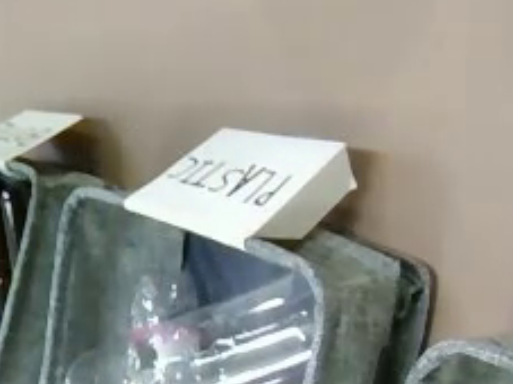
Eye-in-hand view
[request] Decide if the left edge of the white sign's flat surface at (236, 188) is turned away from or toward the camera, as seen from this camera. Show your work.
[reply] Normal (right, down, forward): [-0.34, -0.81, -0.47]
Result: away
